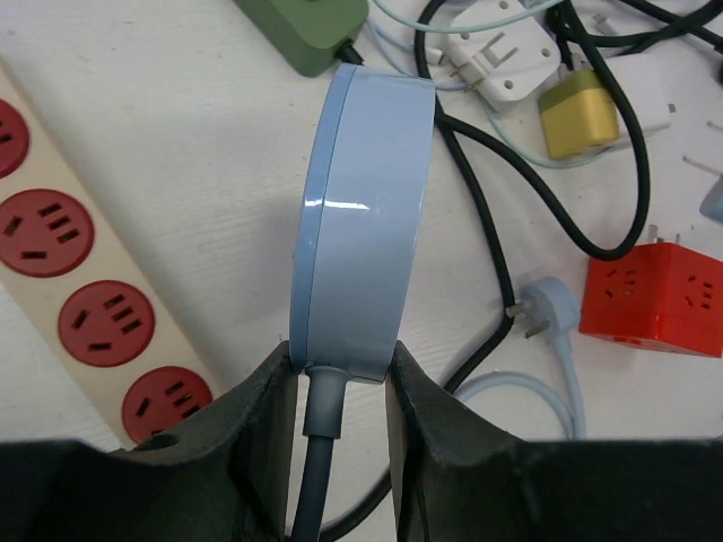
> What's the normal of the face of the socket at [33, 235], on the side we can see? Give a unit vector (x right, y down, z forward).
[0.32, -0.06, -0.95]
